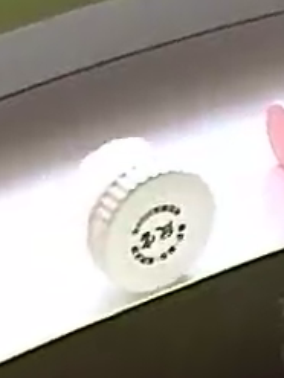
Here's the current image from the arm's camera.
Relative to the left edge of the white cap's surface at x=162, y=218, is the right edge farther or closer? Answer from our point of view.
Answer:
farther
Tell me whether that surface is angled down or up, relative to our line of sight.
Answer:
down
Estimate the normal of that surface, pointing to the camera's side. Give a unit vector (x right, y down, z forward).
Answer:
(0.49, 0.36, -0.79)
